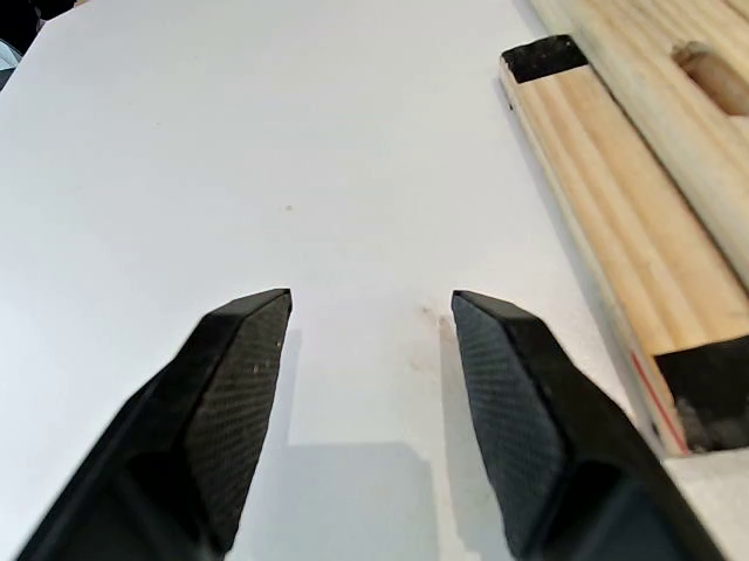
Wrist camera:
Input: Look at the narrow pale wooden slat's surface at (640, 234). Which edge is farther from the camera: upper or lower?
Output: The upper edge
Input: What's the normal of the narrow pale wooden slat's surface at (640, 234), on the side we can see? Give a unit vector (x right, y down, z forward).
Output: x=-0.30, y=-0.47, z=-0.83
